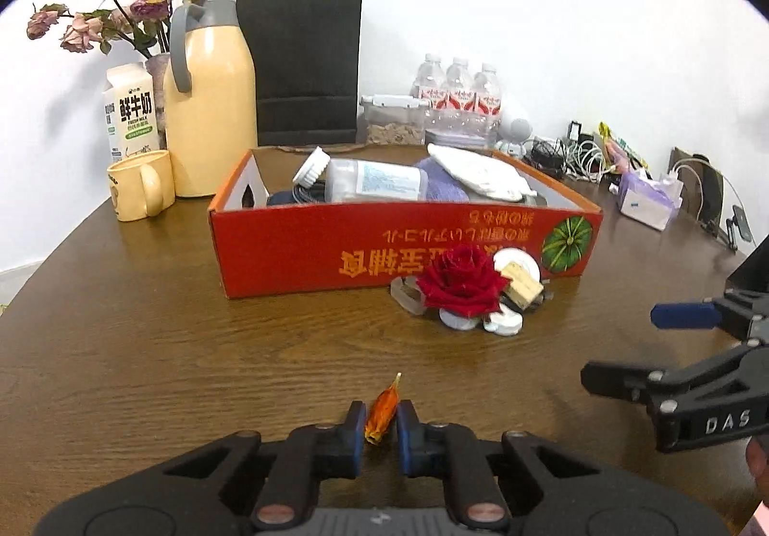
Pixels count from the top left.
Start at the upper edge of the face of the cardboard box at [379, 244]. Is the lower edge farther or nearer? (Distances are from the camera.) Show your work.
Normal (right, down, forward): (0.22, 0.54, -0.82)
Result: Farther
